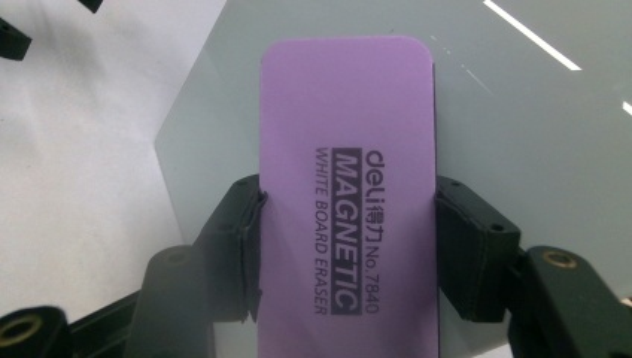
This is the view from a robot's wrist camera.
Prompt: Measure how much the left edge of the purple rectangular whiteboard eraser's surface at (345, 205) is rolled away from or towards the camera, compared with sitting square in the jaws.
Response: 7° away

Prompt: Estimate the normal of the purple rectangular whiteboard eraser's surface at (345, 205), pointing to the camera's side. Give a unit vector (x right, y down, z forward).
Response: (-0.12, -0.05, -0.99)

